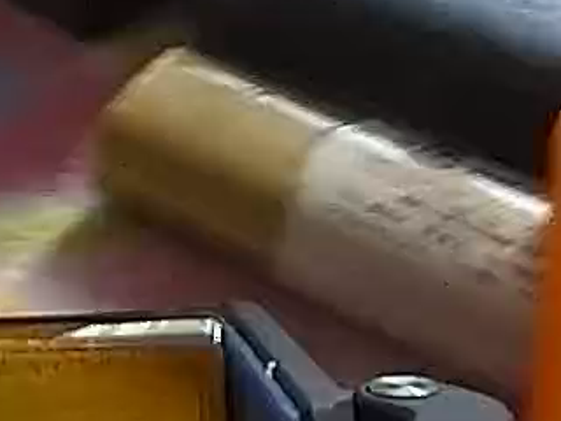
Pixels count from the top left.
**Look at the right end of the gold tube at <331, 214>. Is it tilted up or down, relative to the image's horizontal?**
down

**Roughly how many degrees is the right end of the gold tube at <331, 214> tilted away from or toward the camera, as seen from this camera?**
15° toward

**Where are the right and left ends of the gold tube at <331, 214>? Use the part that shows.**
<554, 319> and <107, 107>

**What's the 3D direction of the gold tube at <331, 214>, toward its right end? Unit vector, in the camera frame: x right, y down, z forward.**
(0.86, 0.42, -0.28)

